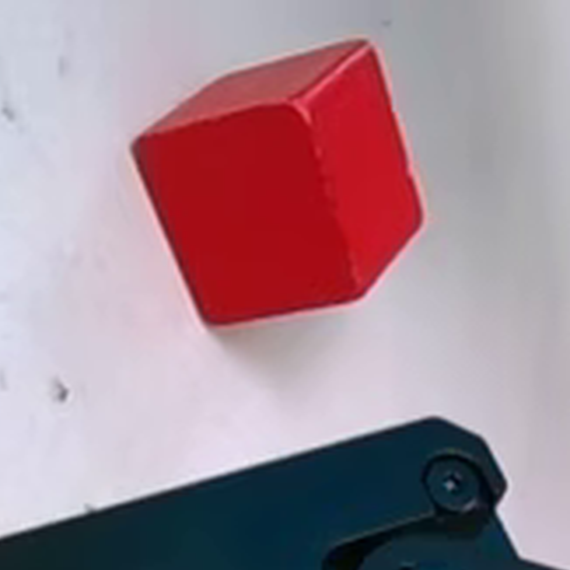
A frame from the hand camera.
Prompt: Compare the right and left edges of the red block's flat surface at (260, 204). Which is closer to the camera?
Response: Right

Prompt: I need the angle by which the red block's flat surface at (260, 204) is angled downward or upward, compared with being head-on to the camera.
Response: 24° down

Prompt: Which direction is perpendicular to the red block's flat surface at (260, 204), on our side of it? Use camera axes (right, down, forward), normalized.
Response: (-0.45, 0.40, -0.80)

